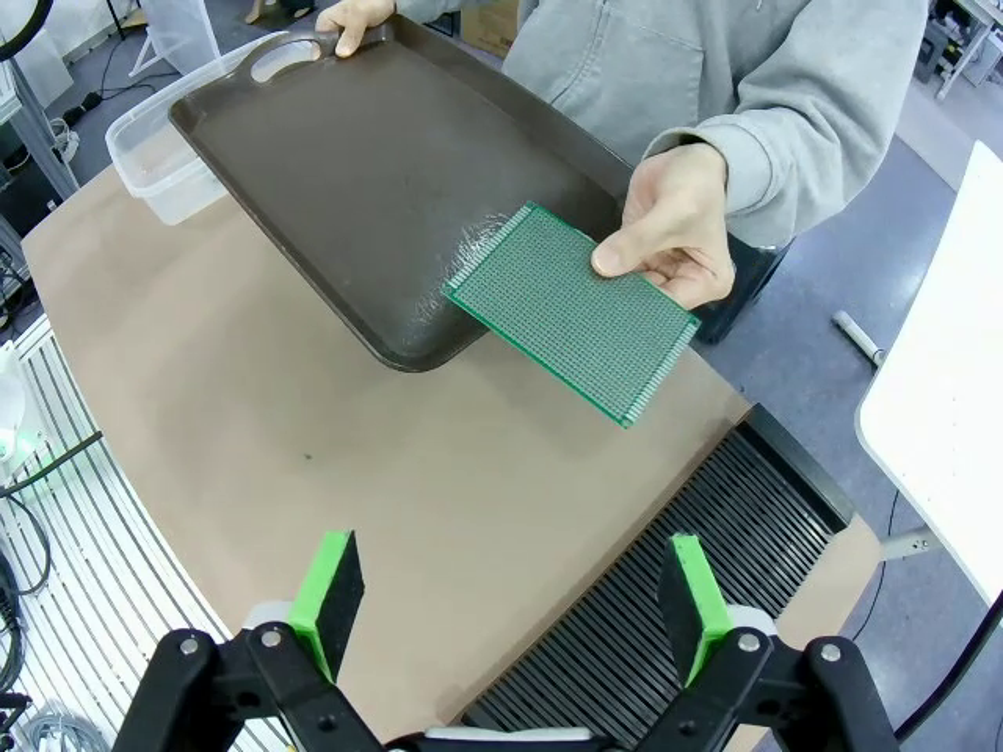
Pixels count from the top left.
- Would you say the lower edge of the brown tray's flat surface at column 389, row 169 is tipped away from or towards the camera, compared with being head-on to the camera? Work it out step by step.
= Normal (right, down, forward): [0.18, -0.41, -0.89]
Result: towards the camera
